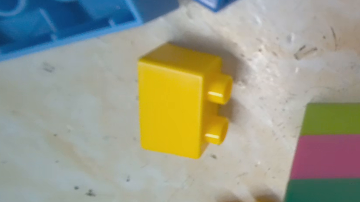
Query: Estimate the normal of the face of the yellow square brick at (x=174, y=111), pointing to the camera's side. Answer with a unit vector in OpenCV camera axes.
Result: (-0.42, 0.48, -0.77)
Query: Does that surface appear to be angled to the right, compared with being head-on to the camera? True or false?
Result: false
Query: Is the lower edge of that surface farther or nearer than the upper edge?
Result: farther
